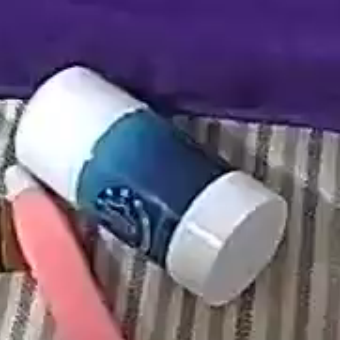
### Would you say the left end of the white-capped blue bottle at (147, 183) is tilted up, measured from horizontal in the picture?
yes

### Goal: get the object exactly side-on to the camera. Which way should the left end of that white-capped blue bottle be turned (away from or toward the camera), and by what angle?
turn it toward the camera by 27°

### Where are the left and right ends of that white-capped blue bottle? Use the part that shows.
(31, 96) and (266, 267)

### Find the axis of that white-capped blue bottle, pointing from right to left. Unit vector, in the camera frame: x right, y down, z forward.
(-0.74, -0.52, 0.43)

